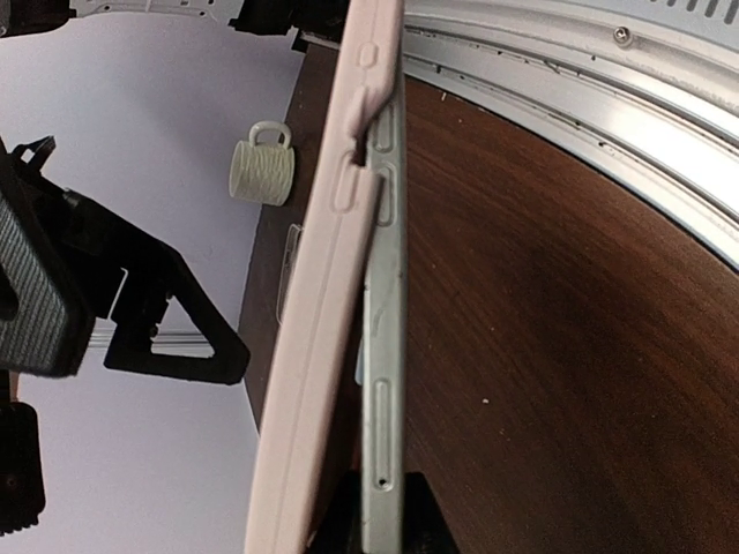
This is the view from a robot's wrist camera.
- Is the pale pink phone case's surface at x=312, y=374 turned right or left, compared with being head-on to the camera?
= left
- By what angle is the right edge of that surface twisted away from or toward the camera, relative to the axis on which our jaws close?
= 6 degrees toward
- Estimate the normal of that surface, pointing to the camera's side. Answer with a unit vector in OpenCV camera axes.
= (-0.13, -0.18, -0.97)
